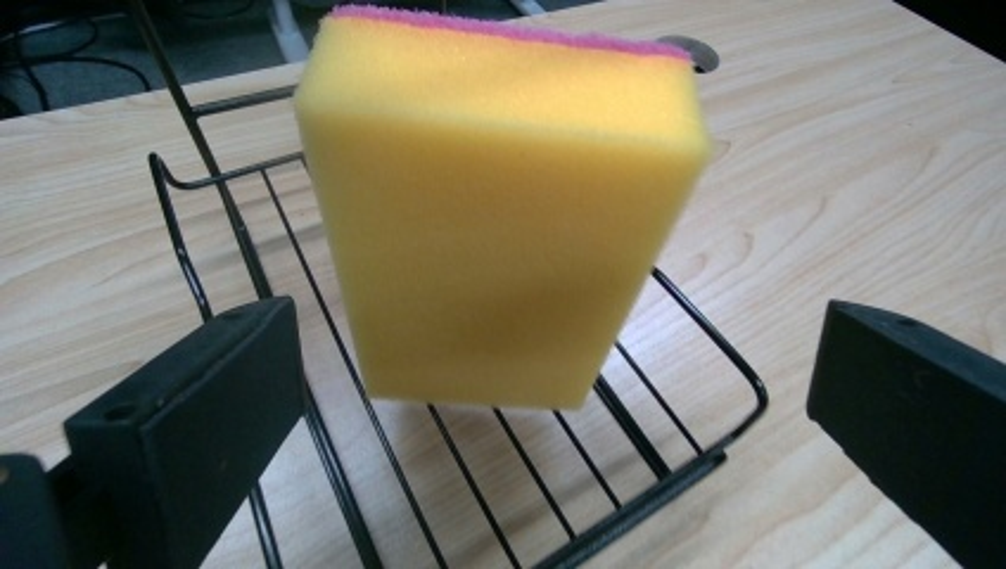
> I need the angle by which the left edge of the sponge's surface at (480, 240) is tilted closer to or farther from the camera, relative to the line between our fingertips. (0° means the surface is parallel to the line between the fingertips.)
0°.
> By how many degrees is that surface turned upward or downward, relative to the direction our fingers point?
34° downward.
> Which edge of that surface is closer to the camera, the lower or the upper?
The upper edge.
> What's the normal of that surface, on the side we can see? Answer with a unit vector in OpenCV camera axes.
(0.00, 0.79, -0.62)
